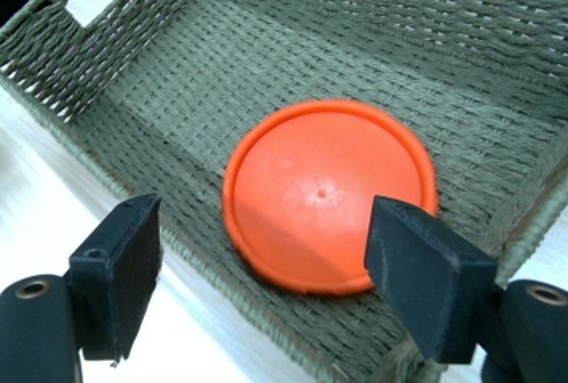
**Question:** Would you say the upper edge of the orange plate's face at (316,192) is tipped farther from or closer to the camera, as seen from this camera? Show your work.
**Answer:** Normal (right, down, forward): x=-0.15, y=-0.37, z=-0.92
Result: Farther from the camera.

